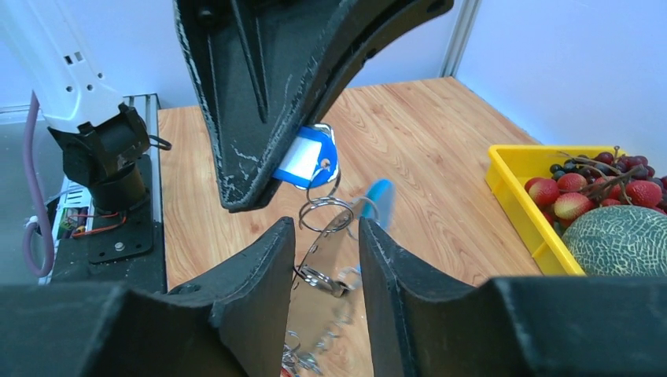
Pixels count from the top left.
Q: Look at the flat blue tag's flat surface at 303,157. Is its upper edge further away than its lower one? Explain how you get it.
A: Normal (right, down, forward): [-0.27, -0.09, -0.96]
Result: yes
